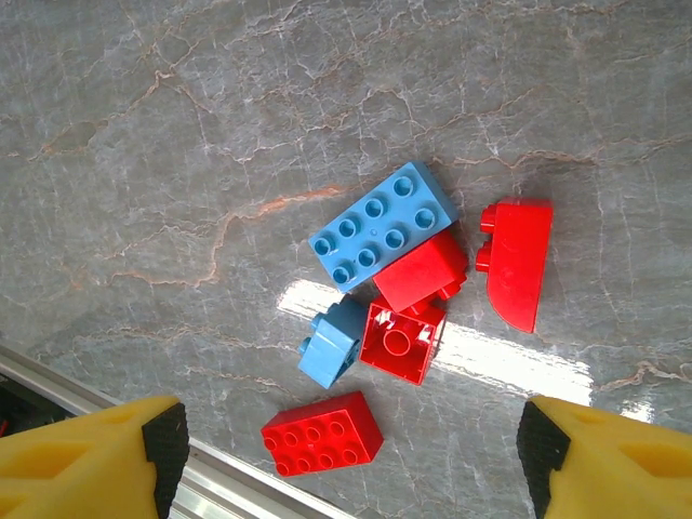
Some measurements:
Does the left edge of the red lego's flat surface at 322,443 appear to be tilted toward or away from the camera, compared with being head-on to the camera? away
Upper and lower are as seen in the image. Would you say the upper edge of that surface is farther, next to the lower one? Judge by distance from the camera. no
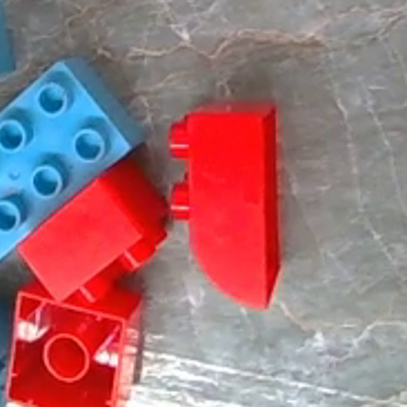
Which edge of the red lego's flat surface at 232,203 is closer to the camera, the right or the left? the right edge
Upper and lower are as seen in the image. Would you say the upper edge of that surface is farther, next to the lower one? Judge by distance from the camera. no
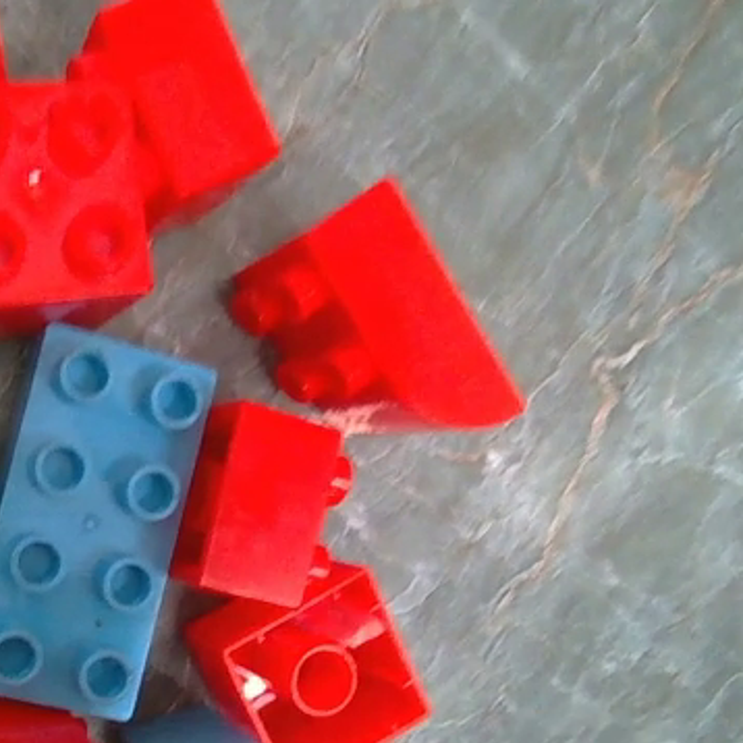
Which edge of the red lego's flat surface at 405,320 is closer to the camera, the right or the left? the left edge
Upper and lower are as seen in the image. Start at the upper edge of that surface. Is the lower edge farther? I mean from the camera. no
